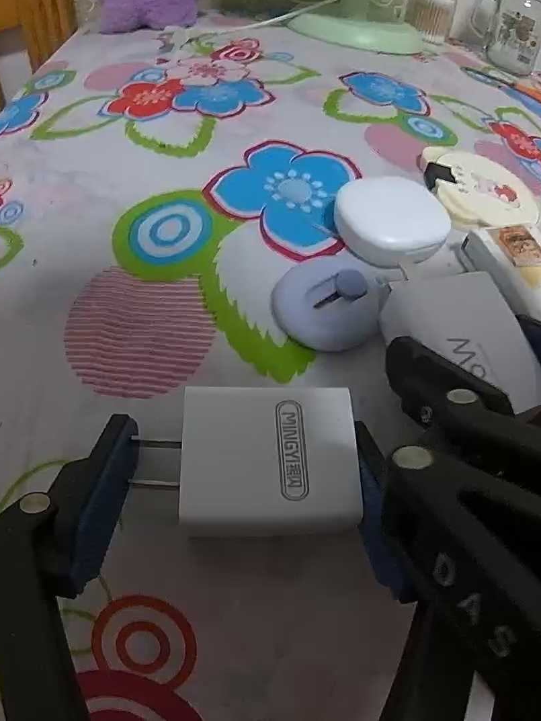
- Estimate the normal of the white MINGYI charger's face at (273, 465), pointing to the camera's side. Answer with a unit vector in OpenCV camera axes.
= x=0.09, y=-0.49, z=-0.87
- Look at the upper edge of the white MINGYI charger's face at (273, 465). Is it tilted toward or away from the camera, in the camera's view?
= away
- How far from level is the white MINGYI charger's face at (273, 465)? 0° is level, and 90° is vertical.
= 0°
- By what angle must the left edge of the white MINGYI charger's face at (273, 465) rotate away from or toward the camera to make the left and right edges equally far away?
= turn it 6° away from the camera
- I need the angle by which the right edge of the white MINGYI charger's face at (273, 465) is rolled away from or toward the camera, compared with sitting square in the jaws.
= 0°
